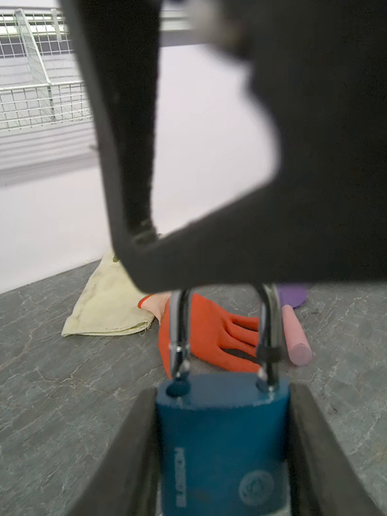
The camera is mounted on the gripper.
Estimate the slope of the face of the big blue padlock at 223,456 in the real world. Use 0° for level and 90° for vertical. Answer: 67°
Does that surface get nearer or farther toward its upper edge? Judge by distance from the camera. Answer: nearer
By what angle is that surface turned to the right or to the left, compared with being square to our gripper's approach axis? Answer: 0°
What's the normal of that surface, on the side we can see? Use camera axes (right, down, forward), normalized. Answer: (-0.06, 0.13, -0.99)
